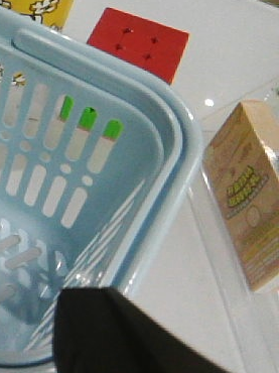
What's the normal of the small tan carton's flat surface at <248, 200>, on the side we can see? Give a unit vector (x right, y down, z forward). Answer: x=-0.91, y=-0.03, z=-0.42
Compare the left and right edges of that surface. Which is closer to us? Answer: the right edge
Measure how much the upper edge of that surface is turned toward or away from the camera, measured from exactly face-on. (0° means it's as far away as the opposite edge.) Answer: 3 deg away from the camera
